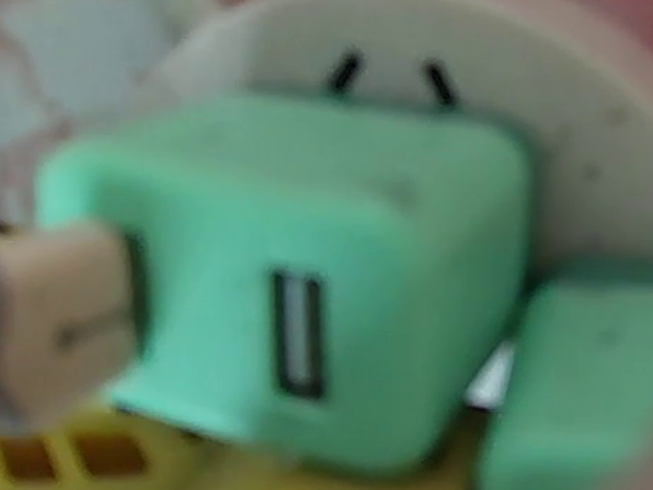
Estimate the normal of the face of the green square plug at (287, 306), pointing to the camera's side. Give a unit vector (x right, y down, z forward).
x=-0.40, y=0.25, z=-0.88
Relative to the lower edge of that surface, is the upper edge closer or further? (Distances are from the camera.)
closer
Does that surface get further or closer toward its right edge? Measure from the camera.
closer
